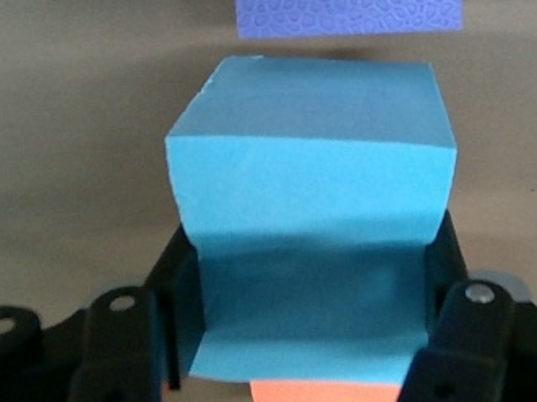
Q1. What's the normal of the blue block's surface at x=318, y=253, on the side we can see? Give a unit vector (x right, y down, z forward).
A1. [-0.13, 0.47, -0.87]

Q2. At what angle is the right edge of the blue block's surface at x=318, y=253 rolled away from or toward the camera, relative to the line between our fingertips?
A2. 1° toward

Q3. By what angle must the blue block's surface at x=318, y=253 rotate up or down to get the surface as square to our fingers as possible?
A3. Turn it 5° up

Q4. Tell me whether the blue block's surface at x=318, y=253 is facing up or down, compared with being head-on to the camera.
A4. Down

